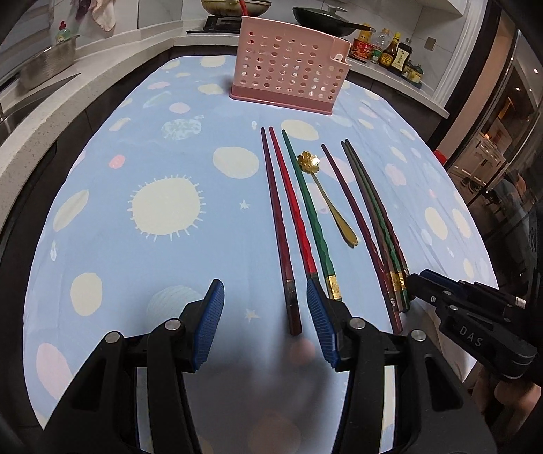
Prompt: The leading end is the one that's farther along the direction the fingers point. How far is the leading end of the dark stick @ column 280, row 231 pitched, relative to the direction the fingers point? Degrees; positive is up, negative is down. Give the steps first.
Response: Ends: upper column 262, row 128; lower column 296, row 335
Axis, lower to upper (right, down, forward): (-0.12, -0.85, 0.52)
Fingers: (-0.04, -0.27, 0.96)
Result: 43

